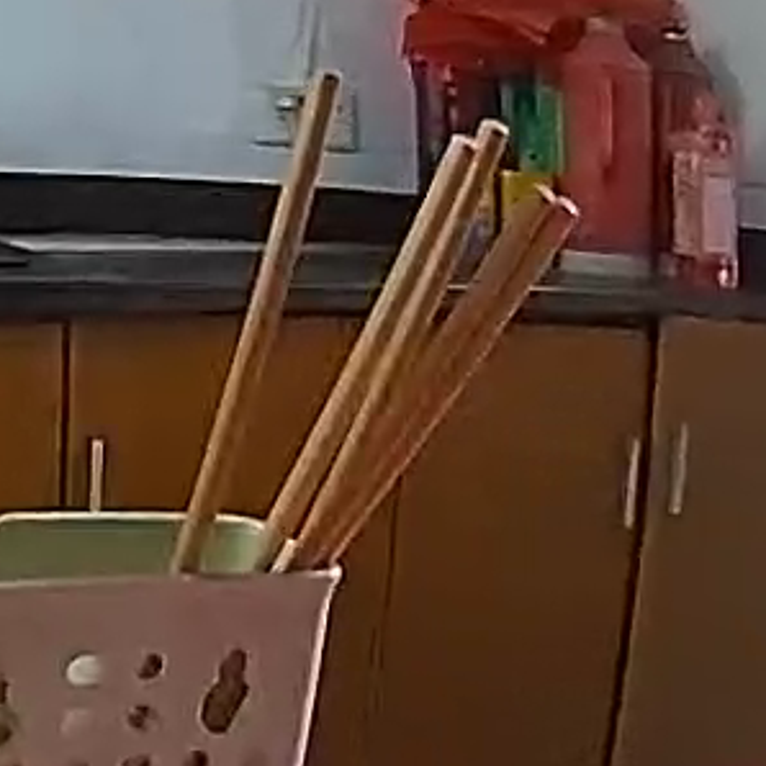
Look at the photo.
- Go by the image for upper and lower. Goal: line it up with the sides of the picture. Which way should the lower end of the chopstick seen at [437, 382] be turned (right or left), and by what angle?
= Turn it right by 34 deg
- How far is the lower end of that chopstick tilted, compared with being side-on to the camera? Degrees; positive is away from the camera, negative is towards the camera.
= 12
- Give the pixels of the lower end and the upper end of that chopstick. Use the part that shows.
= [306, 566] and [561, 194]
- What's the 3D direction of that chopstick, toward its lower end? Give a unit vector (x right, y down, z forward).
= (-0.57, 0.79, 0.23)
